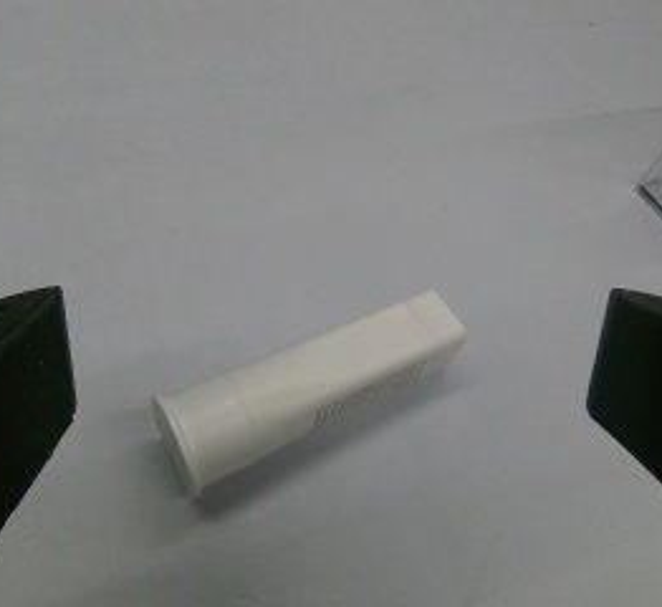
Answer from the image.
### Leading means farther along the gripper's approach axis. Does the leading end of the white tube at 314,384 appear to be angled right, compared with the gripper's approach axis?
yes

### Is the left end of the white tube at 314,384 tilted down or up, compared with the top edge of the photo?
down

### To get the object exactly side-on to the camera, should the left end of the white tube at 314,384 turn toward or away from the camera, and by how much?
turn it 24° away from the camera

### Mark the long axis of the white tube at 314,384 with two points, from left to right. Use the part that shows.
168,451 and 458,316

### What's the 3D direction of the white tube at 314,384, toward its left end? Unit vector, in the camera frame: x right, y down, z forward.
x=-0.83, y=0.34, z=-0.45

